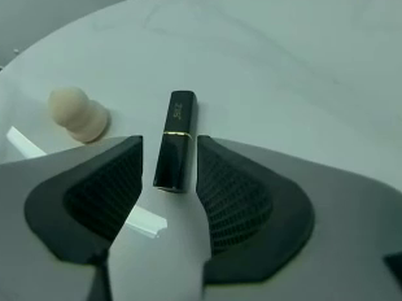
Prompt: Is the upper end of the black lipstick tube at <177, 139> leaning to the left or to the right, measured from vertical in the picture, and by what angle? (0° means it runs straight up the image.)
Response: Right by 10 degrees.

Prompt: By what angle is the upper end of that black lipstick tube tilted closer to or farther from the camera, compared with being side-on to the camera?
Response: Farther by 14 degrees.

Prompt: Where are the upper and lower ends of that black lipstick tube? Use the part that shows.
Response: <185, 90> and <167, 191>

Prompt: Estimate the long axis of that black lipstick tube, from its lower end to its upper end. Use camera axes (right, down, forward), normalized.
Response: [0.12, -0.97, 0.20]

